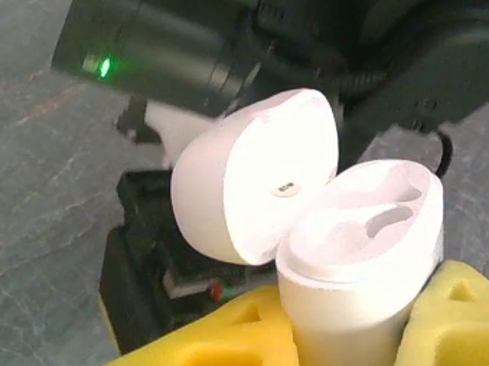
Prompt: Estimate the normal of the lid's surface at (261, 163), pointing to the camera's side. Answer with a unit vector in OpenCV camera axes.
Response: x=0.85, y=-0.04, z=-0.52

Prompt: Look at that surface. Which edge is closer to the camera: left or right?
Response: left

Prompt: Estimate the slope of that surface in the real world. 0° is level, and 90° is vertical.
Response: 56 deg

